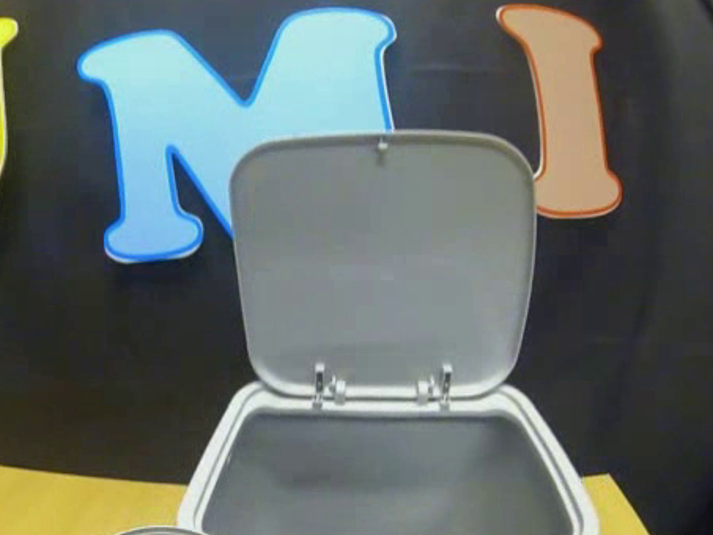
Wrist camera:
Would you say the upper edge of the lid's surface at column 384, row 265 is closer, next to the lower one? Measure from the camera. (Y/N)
Y
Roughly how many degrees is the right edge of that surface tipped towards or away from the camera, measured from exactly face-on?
Away from the camera by 4°
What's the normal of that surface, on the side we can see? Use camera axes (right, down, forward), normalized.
(0.02, 0.31, -0.95)
